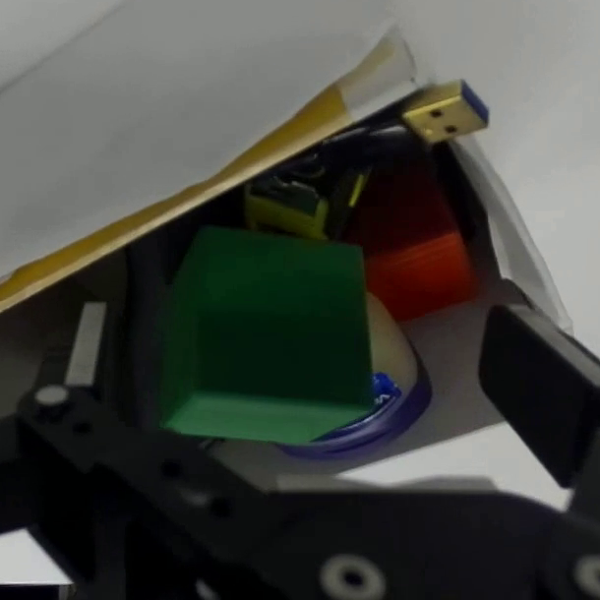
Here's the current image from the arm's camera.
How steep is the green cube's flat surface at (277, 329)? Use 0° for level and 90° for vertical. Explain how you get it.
Normal (right, down, forward): x=0.31, y=-0.33, z=-0.89
Up: x=0.20, y=0.80, z=-0.56
Result: 73 degrees
